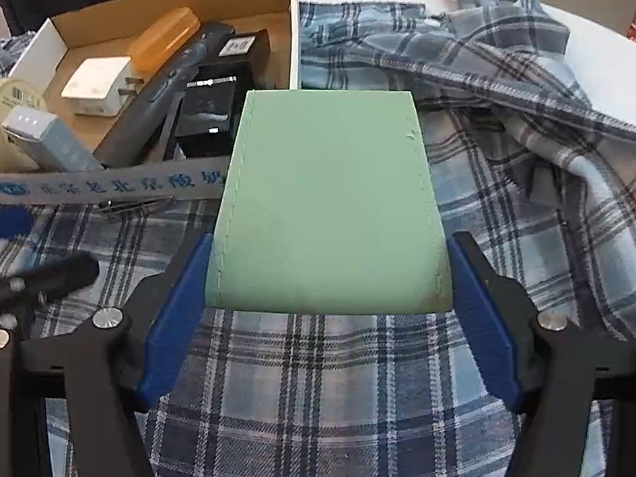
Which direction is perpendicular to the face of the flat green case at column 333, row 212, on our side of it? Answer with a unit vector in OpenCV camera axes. [-0.03, -0.52, -0.85]
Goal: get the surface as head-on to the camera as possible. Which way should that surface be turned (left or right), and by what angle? 0°.
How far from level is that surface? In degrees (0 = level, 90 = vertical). 6°.
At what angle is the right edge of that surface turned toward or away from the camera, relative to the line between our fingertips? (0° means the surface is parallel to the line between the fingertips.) Toward by 1°.
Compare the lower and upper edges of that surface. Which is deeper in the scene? Upper.
